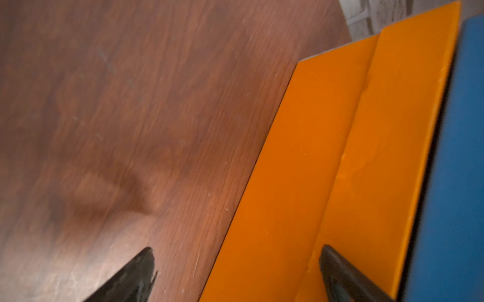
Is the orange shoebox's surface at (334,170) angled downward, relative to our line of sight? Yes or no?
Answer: no
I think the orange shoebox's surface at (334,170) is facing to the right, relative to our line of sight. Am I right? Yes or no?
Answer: no
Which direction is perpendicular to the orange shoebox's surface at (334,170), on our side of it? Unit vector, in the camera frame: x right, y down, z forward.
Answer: (-0.69, -0.44, -0.58)
